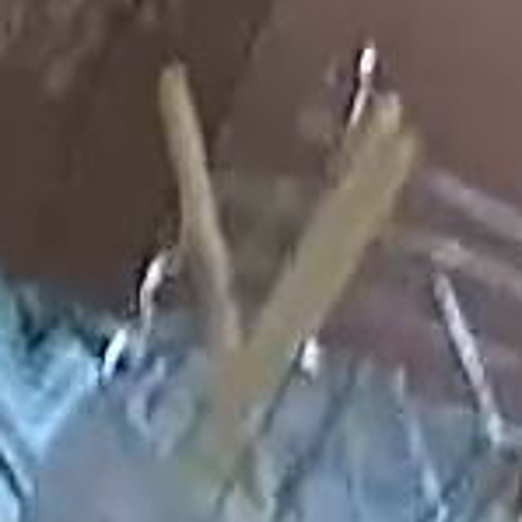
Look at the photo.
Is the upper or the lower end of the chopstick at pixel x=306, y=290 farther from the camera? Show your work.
Ends: upper x=414, y=112; lower x=194, y=466
Axis, lower to upper (right, down, forward): [0.39, -0.64, -0.66]
Result: lower
